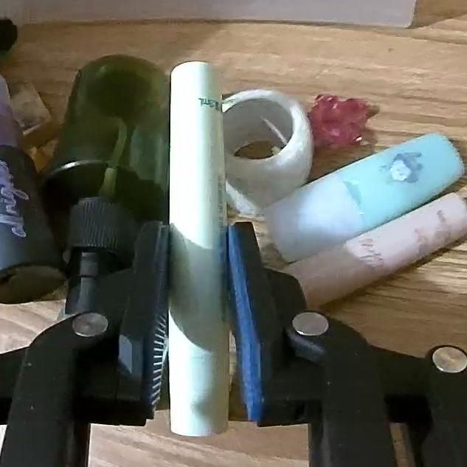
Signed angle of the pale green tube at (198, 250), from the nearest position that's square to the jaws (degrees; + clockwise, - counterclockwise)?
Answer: -1
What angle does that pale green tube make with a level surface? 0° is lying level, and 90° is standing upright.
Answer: 17°
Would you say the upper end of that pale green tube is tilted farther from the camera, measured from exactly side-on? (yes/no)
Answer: Yes
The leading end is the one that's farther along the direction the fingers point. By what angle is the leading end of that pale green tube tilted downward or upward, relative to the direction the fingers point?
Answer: 53° up
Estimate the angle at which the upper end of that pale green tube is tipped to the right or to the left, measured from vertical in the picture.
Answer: 1° left
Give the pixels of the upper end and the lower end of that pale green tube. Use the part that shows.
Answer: (195, 62) and (200, 437)
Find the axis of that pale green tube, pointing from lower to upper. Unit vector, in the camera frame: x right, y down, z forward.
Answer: (-0.03, -0.99, 0.16)
